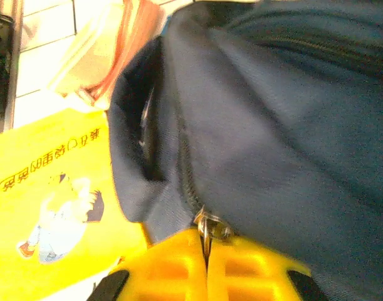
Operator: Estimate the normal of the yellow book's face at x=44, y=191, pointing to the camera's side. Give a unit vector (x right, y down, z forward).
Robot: x=-0.14, y=-0.44, z=-0.88
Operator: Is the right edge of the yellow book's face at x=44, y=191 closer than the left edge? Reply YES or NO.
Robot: YES
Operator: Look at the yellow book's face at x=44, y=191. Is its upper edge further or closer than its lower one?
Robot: Further.
